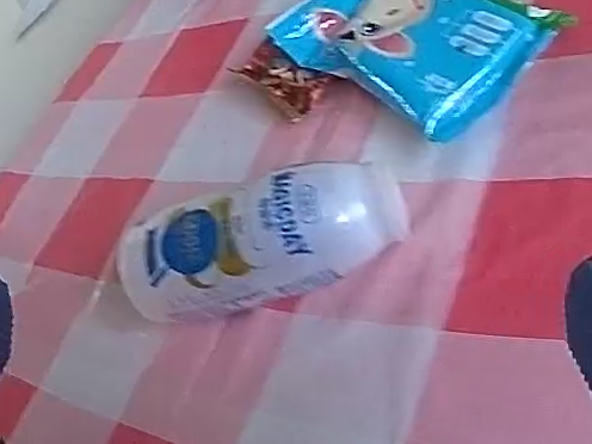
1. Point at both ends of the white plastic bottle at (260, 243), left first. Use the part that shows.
(116, 288) and (402, 194)
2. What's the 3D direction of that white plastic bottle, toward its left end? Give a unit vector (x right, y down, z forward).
[-0.90, 0.31, 0.29]
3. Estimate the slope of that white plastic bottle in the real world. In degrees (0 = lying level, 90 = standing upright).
4°.
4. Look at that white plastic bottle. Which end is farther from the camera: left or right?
Left.
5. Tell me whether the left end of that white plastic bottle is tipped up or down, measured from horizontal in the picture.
Down.
